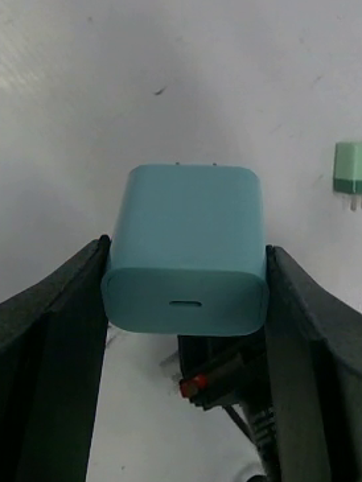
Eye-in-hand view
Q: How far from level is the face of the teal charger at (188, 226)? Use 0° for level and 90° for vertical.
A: 62°
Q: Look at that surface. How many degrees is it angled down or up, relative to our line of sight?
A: up by 48°
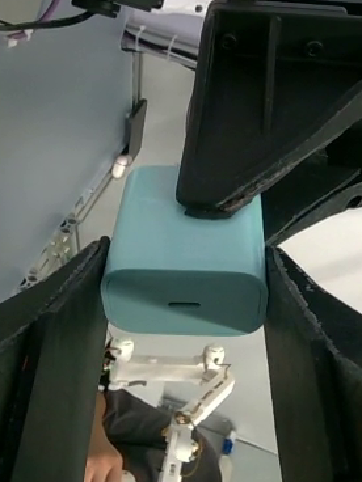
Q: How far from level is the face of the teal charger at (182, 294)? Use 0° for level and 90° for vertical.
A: 75°
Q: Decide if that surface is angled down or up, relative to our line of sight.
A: down
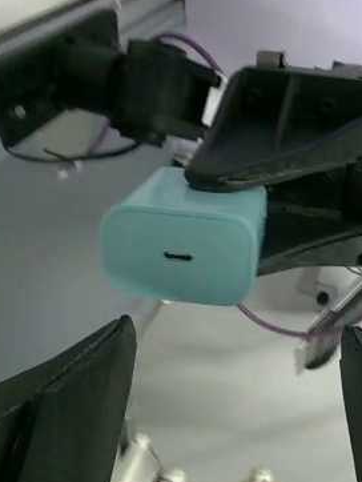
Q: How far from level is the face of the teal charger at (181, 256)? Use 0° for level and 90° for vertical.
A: 76°
